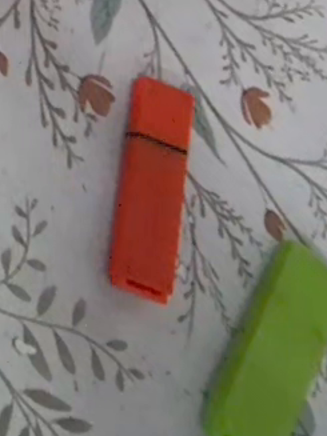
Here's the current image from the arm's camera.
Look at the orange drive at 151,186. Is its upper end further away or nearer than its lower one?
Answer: Further away
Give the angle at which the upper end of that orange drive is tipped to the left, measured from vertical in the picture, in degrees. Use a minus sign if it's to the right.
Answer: -7
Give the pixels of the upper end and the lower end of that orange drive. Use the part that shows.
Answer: 165,80 and 137,297
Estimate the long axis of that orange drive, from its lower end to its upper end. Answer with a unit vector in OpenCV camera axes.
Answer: (0.20, -0.97, 0.15)
